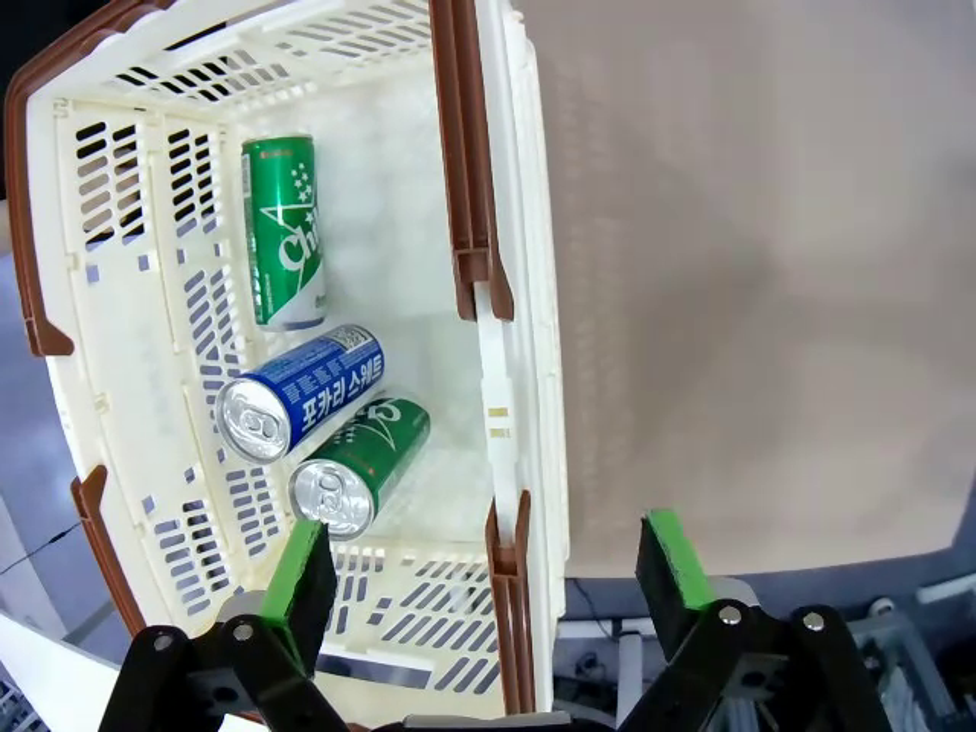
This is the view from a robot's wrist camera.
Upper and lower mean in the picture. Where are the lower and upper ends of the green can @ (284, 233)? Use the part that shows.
(294, 329) and (278, 136)
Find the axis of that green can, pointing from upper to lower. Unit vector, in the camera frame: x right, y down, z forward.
x=0.05, y=0.97, z=0.25
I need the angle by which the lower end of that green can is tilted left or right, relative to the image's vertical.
right by 5 deg
